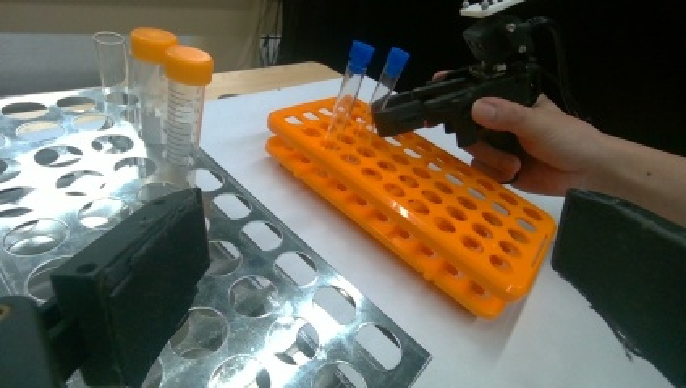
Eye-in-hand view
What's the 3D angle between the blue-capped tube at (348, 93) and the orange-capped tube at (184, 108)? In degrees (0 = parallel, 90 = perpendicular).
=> 3°
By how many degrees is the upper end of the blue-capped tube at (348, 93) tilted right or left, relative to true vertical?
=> 1° right
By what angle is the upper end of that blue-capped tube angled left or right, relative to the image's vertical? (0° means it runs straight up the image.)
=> 19° right
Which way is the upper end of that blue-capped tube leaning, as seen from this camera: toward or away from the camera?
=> toward
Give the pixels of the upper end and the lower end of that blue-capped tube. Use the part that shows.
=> (365, 43) and (332, 139)
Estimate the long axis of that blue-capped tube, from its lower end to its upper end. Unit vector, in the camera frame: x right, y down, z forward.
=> (0.31, -0.76, -0.58)
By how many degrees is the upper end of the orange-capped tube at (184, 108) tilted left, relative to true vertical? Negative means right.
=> -2
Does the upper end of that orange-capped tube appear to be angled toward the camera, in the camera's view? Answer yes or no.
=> yes
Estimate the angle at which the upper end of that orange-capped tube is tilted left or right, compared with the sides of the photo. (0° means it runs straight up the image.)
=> 4° right
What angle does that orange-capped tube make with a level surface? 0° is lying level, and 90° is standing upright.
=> 86°
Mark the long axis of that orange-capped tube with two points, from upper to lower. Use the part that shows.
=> (189, 47) and (180, 166)
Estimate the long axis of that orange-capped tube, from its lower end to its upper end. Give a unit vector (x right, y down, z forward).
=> (0.34, -0.73, -0.60)
